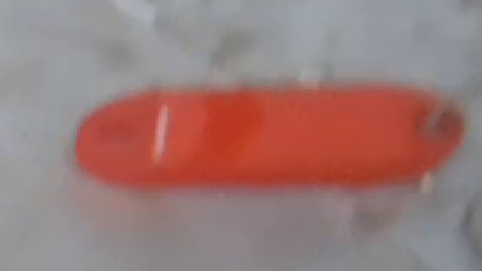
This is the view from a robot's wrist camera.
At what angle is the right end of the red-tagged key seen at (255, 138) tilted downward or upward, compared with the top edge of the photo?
1 degree upward
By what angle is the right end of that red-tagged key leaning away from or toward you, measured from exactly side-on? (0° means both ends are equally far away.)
4 degrees away from me
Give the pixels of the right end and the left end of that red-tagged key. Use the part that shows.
(464, 133) and (76, 141)
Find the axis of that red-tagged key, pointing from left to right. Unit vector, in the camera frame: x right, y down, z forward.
[0.99, 0.11, 0.05]
